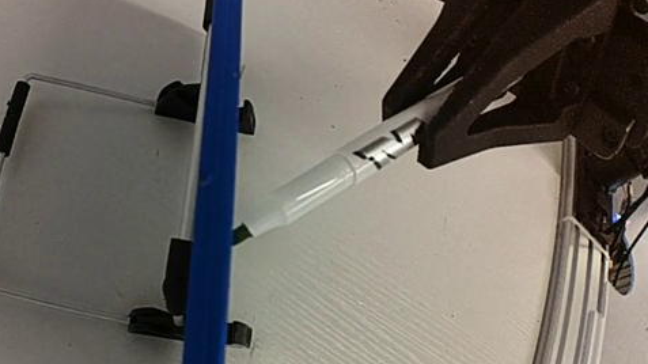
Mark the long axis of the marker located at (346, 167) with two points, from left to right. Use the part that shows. (232, 242) and (459, 90)
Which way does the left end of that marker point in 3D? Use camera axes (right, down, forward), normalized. [-0.75, 0.50, -0.43]
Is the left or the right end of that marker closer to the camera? The left end.
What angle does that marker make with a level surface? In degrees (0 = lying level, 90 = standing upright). 12 deg.
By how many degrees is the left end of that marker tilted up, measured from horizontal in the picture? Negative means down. -34
